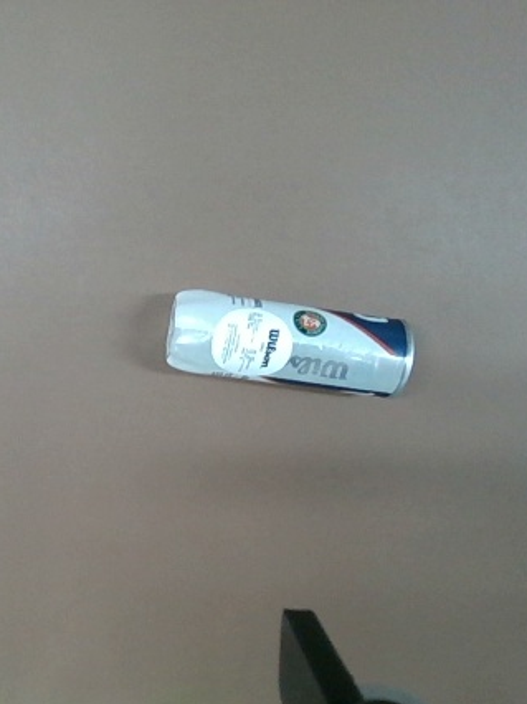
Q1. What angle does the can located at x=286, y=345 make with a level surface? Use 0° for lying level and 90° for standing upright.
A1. 0°

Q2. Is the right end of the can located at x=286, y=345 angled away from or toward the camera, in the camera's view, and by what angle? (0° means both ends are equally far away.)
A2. Away by 14°

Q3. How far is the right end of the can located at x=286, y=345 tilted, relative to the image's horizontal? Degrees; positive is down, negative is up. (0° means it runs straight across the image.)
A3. 9

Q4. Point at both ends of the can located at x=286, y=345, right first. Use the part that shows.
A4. x=412, y=365 and x=169, y=327

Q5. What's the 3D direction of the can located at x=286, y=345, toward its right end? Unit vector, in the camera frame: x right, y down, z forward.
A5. [0.97, 0.16, 0.21]

